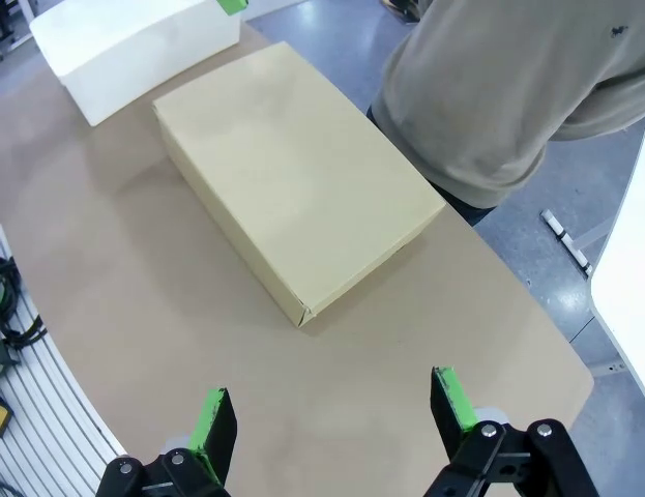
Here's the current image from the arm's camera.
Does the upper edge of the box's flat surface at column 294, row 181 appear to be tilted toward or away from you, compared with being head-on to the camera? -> away
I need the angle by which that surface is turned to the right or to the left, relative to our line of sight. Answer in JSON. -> {"direction": "right", "degrees": 5}
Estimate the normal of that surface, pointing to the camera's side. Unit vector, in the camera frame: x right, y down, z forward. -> (0.14, -0.35, -0.93)
